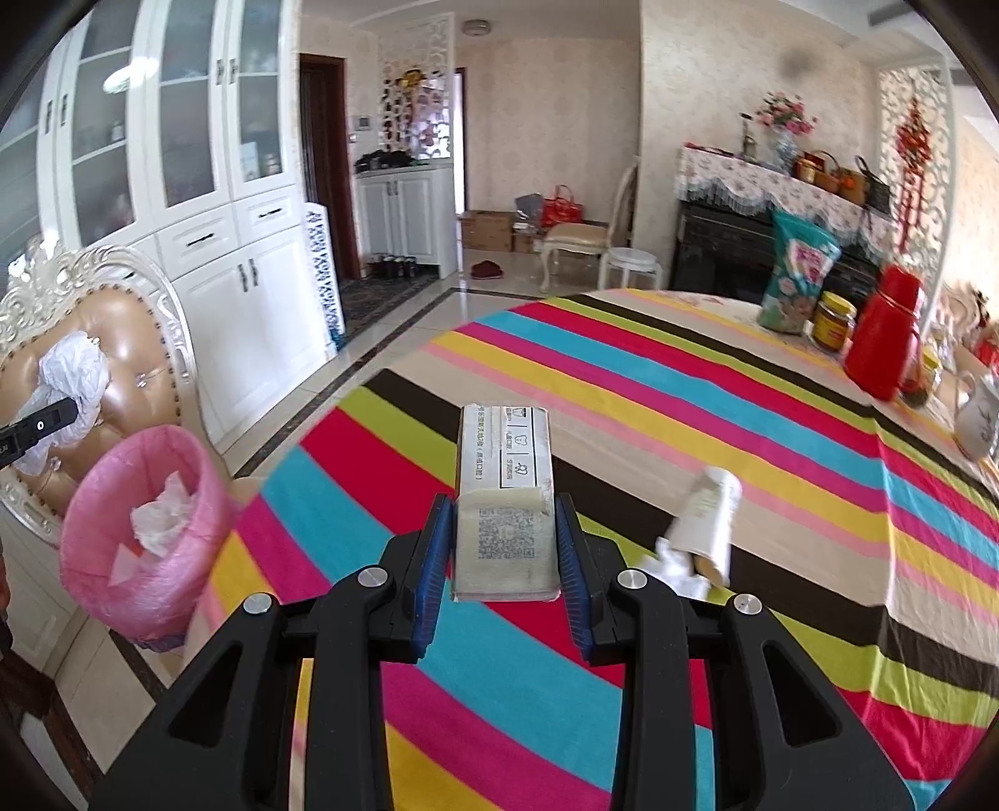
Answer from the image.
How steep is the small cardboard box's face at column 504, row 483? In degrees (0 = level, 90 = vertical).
15 degrees
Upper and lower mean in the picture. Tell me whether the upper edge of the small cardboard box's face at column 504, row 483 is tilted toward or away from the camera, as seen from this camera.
away
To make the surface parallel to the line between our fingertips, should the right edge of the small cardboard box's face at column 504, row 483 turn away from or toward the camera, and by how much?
turn it 2 degrees toward the camera
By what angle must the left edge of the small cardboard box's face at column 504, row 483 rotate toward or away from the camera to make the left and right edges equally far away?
turn it 2 degrees away from the camera
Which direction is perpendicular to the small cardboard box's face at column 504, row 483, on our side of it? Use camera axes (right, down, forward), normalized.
x=0.02, y=-0.62, z=-0.79
